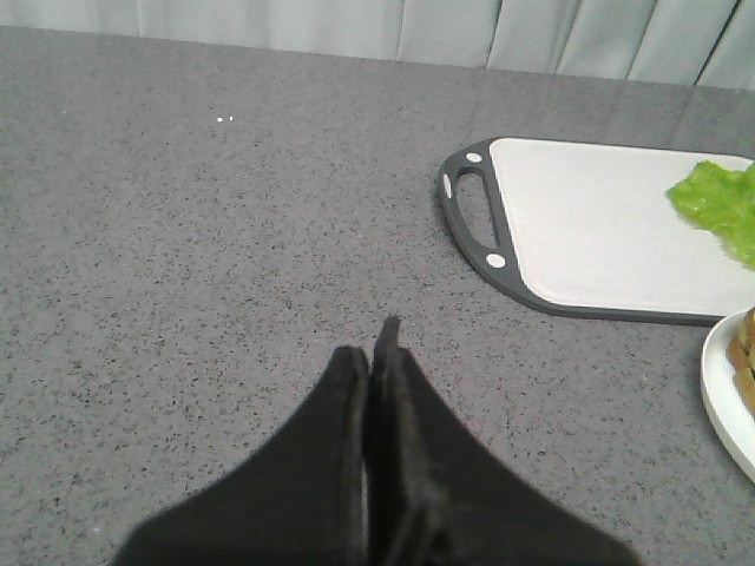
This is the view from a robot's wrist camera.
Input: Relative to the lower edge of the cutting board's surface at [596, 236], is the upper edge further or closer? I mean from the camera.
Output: further
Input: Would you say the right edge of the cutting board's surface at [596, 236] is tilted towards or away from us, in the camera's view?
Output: away
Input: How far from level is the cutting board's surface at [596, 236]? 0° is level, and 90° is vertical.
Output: 1°
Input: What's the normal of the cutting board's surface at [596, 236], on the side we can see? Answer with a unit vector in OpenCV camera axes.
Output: [0.10, -0.70, -0.71]
